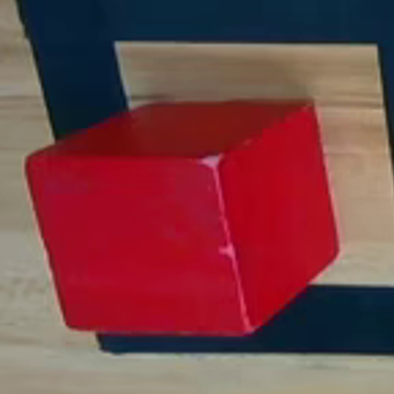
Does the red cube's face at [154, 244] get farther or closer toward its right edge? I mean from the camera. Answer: closer
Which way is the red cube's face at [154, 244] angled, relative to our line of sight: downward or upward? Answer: downward
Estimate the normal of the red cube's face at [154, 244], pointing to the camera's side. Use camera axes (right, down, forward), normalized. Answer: [-0.50, 0.38, -0.78]
